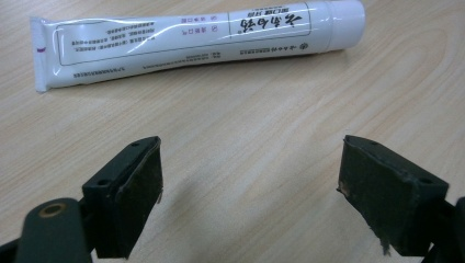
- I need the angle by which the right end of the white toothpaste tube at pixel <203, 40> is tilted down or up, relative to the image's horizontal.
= 6° up
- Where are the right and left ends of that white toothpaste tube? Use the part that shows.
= <364, 23> and <24, 60>
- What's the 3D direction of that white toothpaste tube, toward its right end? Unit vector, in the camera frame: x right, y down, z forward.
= (0.99, -0.09, -0.05)
